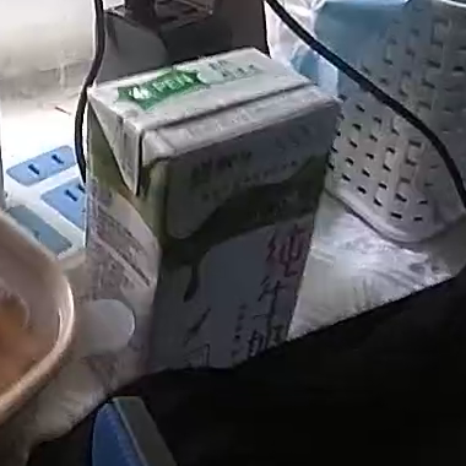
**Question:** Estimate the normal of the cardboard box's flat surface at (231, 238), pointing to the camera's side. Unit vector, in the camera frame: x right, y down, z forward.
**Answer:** x=0.62, y=0.53, z=-0.58

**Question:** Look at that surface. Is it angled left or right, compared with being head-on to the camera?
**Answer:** right

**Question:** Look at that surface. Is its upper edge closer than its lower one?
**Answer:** yes

